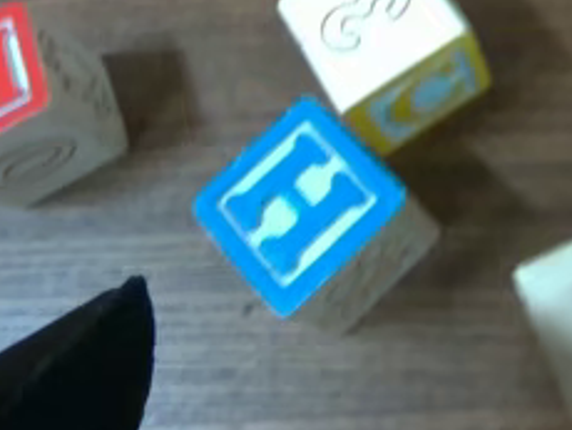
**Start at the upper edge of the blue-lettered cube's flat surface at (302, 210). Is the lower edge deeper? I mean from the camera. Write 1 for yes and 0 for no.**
0

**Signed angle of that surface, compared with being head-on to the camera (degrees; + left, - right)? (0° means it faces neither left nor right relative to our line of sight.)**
21

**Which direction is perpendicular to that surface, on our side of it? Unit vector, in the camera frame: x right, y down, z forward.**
x=-0.36, y=-0.25, z=-0.90

